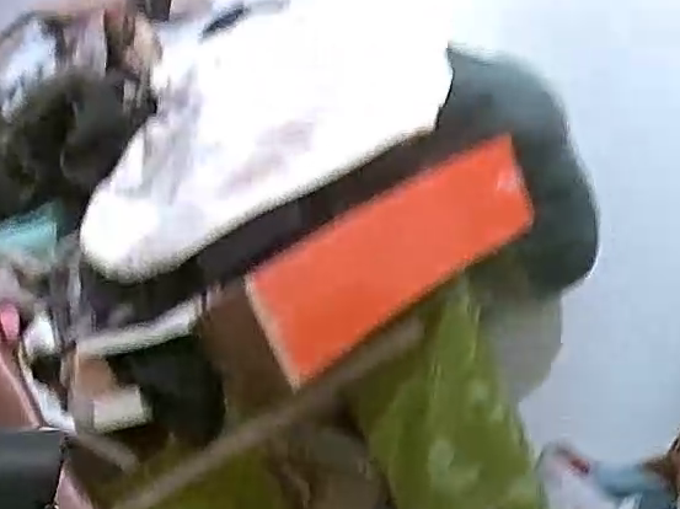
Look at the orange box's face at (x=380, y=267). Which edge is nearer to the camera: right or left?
Left.
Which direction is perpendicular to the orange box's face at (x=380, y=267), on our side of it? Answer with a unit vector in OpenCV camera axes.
(0.44, -0.16, -0.88)
